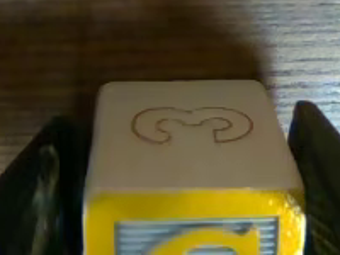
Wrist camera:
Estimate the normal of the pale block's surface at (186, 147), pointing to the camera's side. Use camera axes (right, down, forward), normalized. (0.01, -0.82, -0.57)
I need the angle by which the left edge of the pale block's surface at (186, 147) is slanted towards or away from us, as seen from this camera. Towards us by 2°.
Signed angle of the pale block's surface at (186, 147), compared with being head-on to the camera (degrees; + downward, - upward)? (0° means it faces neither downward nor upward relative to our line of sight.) -53
